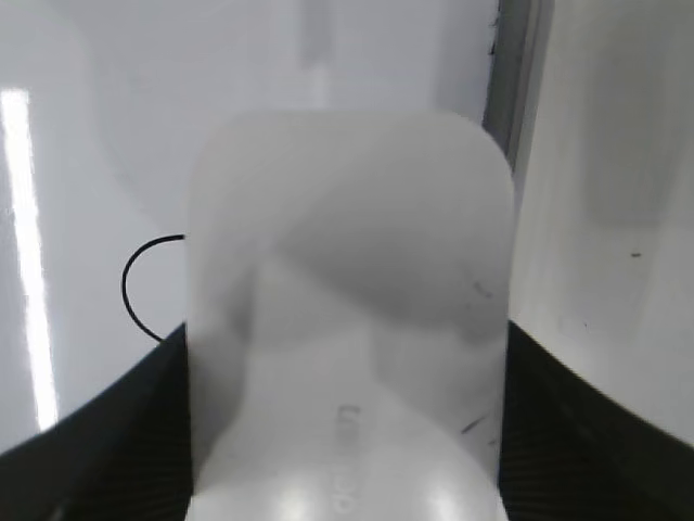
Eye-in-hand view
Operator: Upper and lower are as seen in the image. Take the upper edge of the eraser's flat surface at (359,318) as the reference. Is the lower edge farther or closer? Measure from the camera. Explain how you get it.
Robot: Normal (right, down, forward): [0.00, 0.11, -0.99]
Result: farther
